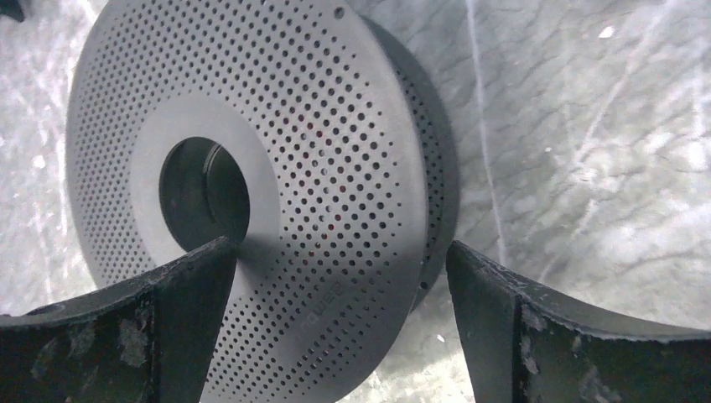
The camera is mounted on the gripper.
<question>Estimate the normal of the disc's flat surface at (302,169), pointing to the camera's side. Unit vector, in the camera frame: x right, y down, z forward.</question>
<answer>(-0.44, 0.14, -0.89)</answer>
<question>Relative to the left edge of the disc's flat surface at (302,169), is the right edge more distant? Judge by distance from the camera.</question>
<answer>No</answer>
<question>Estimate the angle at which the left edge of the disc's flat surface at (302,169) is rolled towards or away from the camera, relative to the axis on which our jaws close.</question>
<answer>26 degrees away from the camera</answer>
